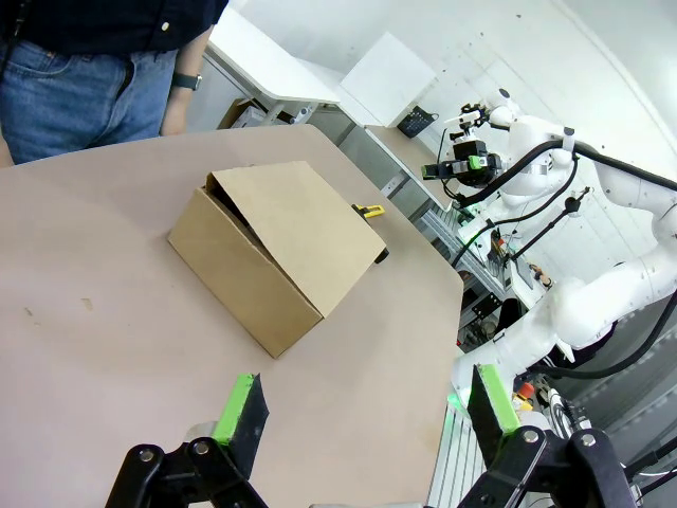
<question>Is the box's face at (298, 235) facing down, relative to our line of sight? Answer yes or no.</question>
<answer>No</answer>
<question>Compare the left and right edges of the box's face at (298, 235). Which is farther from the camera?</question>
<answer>The right edge</answer>
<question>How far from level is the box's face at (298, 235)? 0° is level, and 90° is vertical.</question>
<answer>2 degrees</answer>
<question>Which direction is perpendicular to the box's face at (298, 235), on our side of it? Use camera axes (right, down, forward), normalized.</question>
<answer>x=0.61, y=-0.64, z=-0.47</answer>
